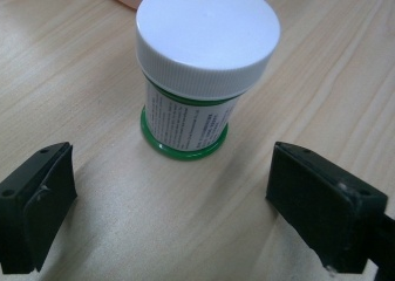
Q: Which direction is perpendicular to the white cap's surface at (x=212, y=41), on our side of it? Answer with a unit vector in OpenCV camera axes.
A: (0.19, -0.43, -0.88)
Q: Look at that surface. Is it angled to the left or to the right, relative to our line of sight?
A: To the right.
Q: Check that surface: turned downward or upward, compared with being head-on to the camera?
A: Upward.
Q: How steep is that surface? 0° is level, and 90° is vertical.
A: 3 degrees.
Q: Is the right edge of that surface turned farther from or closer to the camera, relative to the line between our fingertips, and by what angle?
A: Farther from the camera by 1 degree.
